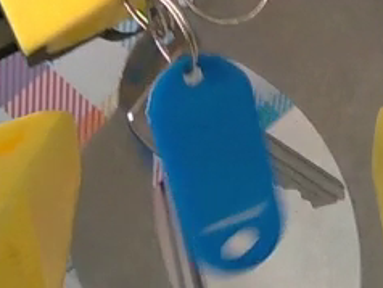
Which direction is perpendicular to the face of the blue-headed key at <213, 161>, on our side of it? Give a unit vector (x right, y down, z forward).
(0.21, 0.46, -0.86)
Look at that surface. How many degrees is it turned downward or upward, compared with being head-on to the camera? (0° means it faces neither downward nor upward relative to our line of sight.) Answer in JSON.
{"direction": "down", "degrees": 30}
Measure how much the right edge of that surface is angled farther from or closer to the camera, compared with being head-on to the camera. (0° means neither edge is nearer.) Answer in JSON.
{"direction": "farther", "degrees": 16}
